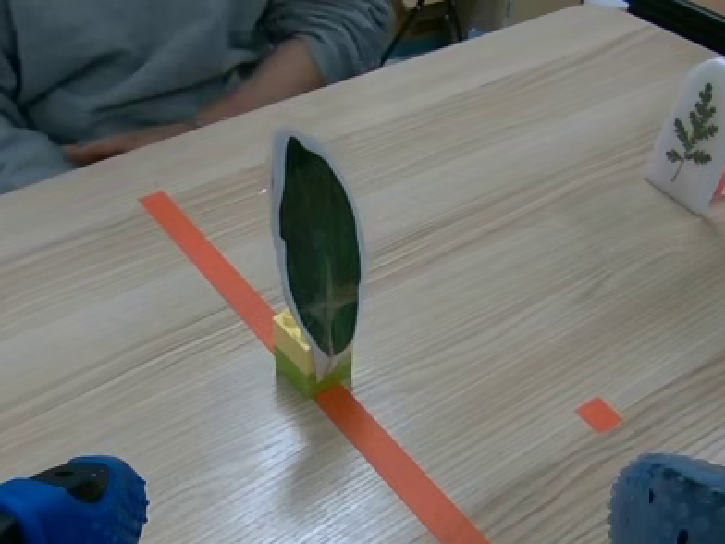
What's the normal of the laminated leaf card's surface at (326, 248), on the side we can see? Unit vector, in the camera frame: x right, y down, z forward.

(0.54, 0.46, -0.71)

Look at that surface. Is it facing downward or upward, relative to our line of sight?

Down.

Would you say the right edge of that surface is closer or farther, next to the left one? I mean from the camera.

Farther.

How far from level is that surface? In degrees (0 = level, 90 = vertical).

84°.

